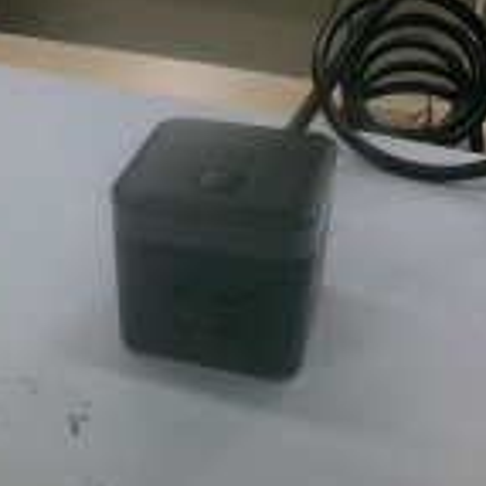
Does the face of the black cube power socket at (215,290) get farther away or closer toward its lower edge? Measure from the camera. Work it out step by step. Normal (right, down, forward): [-0.19, 0.52, -0.83]
Result: Farther away
